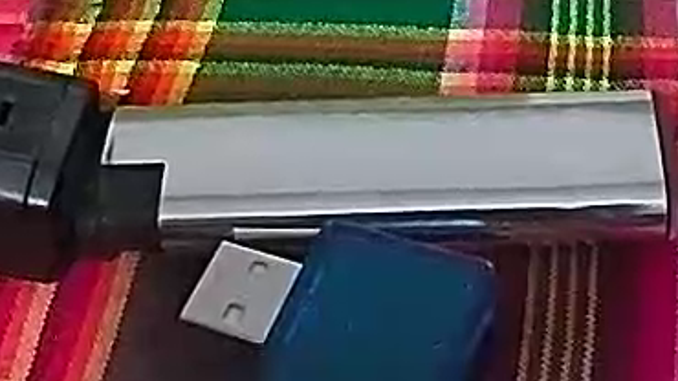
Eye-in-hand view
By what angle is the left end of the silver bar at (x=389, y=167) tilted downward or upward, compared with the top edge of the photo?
Down by 2 deg

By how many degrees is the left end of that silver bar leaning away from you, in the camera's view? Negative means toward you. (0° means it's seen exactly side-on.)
5

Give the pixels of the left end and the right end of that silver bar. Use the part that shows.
(x=111, y=174) and (x=667, y=159)

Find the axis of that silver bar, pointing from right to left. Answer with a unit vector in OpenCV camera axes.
x=-0.99, y=0.03, z=0.12

